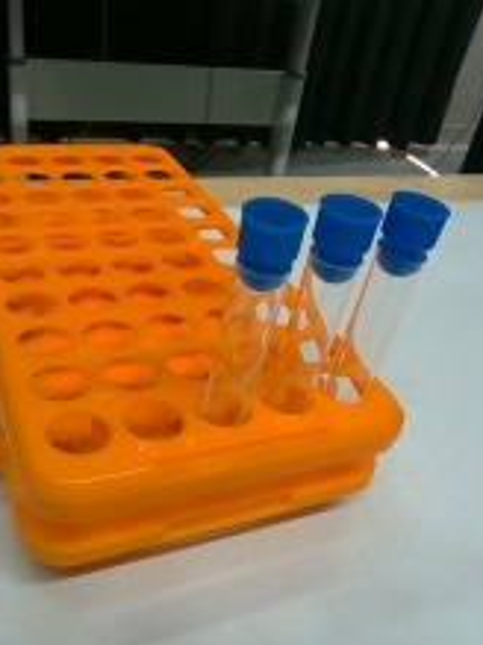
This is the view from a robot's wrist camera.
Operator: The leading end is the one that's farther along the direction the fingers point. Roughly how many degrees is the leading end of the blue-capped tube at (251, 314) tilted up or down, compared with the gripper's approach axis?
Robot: Down by 66 degrees.
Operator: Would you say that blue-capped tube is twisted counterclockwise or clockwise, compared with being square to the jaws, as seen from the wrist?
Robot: Clockwise.
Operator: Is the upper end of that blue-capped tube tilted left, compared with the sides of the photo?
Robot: No.
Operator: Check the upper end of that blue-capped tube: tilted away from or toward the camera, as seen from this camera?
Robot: Toward.
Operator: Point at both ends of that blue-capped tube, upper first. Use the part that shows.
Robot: (283, 200) and (220, 425)
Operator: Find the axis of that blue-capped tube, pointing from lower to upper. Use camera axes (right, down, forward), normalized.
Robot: x=0.20, y=-0.77, z=-0.61
